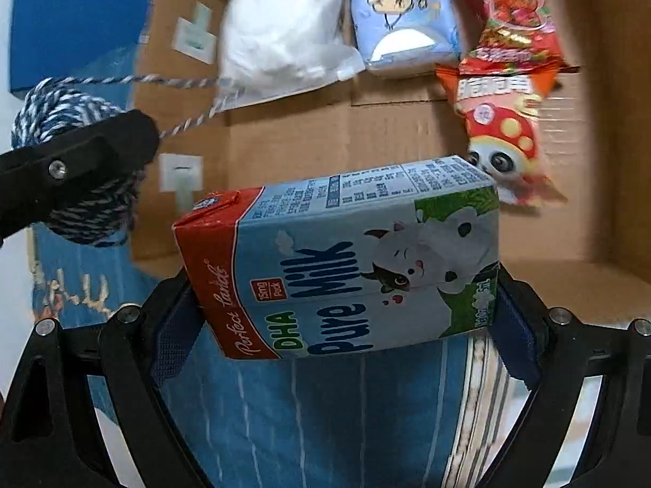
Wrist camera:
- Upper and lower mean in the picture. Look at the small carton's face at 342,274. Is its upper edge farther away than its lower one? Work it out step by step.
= Normal (right, down, forward): (-0.08, 0.48, -0.87)
Result: no
